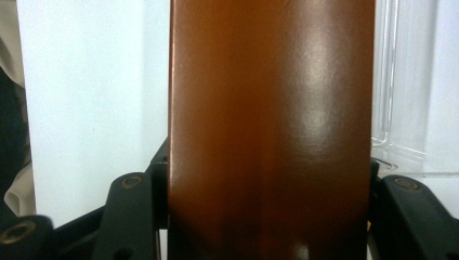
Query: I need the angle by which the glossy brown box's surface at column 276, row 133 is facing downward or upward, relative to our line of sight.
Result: 6 degrees down
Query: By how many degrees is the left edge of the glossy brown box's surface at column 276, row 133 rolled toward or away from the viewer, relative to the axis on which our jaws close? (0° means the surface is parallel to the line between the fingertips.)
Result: 3 degrees away
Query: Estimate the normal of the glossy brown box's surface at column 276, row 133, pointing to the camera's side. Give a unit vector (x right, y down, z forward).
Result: (-0.04, 0.09, -1.00)
